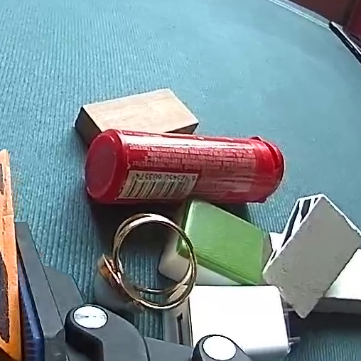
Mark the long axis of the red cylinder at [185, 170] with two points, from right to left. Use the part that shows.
[284, 173] and [84, 165]

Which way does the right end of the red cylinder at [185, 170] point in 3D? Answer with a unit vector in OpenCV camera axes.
[0.83, 0.03, 0.55]

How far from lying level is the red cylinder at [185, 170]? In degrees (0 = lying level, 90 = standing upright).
1 degree

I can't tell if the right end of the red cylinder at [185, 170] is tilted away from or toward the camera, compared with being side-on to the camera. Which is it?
Away from the camera

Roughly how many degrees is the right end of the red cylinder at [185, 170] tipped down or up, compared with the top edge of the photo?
Down by 2 degrees

